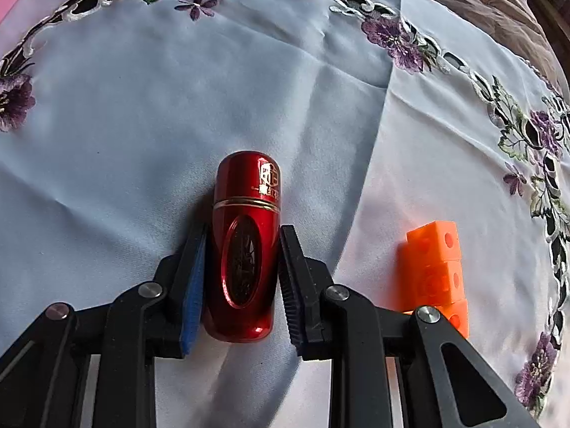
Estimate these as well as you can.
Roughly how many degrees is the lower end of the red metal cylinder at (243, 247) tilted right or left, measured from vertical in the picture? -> left by 4 deg
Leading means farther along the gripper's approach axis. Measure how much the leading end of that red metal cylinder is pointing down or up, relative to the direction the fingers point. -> up by 54 deg
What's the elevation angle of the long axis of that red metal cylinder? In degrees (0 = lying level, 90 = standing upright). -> 7 deg
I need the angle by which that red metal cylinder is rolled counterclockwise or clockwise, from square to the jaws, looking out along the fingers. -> clockwise by 4 deg
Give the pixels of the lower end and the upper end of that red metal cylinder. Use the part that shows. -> (237, 341) and (249, 151)
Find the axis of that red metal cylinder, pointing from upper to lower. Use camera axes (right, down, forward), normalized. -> [-0.02, 0.98, -0.18]
